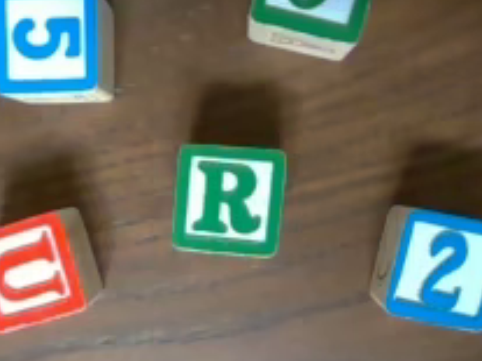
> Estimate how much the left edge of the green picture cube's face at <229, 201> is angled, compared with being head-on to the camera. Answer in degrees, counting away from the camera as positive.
1
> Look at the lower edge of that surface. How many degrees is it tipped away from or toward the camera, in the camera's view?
away by 2°
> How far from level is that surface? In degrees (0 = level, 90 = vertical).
0°
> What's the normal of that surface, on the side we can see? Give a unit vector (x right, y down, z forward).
[0.00, 0.01, -1.00]
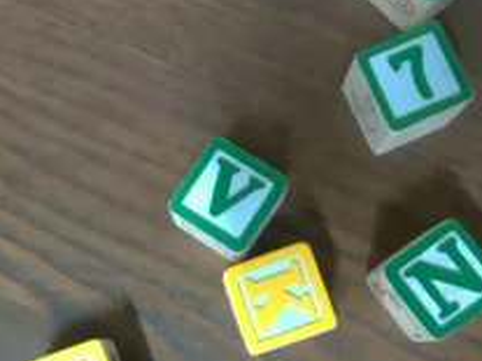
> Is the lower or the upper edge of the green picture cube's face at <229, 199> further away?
upper
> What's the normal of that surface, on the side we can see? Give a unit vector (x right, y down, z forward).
[0.03, -0.23, -0.97]
